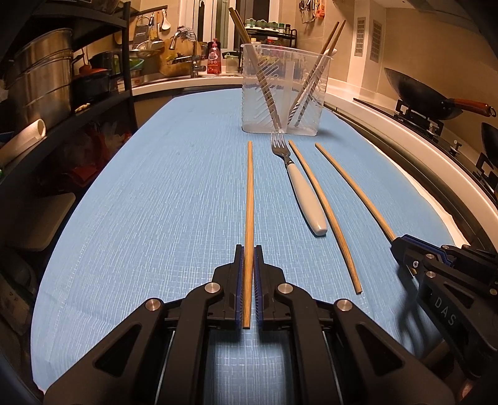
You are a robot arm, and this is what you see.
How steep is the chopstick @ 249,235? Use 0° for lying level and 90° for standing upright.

1°

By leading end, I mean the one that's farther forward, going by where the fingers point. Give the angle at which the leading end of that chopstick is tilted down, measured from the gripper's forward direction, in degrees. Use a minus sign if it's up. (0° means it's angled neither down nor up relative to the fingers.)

-25

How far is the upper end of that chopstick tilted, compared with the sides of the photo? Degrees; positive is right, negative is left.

1

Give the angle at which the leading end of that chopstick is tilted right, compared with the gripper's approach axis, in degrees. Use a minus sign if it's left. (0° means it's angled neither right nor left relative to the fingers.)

1

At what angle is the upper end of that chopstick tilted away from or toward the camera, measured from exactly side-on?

away by 53°

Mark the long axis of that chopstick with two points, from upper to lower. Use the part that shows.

250,140 and 247,328

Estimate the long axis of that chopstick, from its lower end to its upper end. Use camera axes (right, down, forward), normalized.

x=0.02, y=-0.65, z=0.76

